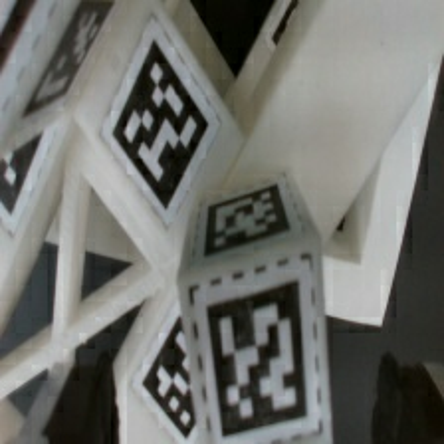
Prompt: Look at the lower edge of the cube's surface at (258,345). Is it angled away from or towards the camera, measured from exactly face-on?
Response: away

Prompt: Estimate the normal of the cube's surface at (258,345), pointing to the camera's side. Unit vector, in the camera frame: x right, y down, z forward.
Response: [-0.02, 0.34, -0.94]

